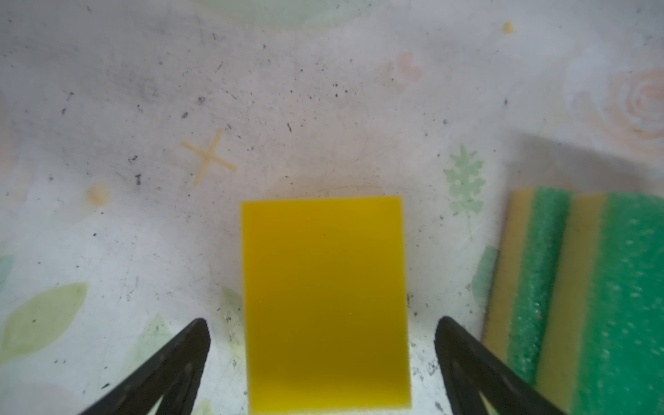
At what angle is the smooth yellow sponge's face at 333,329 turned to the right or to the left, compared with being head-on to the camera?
Right by 4 degrees
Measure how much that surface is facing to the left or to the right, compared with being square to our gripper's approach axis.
Right by 1 degree
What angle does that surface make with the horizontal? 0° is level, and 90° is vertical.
2 degrees
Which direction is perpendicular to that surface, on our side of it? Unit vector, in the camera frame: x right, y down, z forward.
[0.06, -0.03, -1.00]
